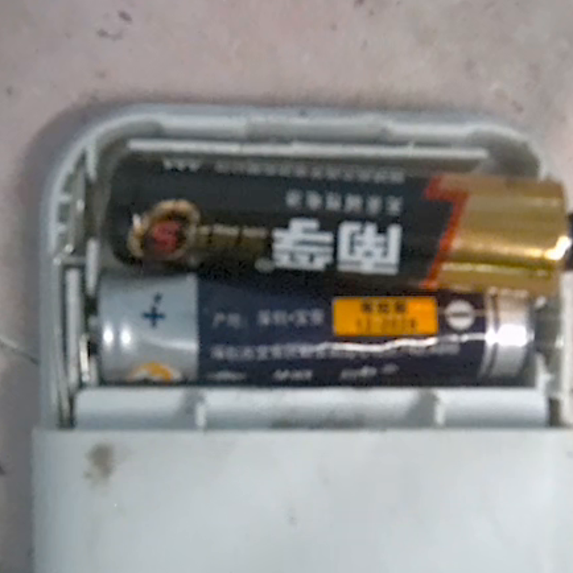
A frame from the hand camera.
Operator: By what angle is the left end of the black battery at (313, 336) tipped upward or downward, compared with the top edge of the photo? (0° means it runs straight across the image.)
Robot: Upward by 4 degrees.
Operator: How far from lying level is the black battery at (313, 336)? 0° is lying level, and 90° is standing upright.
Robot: 1 degree.
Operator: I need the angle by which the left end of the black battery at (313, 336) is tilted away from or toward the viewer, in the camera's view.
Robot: Toward the viewer by 6 degrees.
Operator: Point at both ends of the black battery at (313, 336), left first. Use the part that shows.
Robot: (94, 322) and (533, 351)
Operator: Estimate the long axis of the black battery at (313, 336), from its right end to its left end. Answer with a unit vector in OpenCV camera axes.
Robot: x=-1.00, y=-0.07, z=-0.06
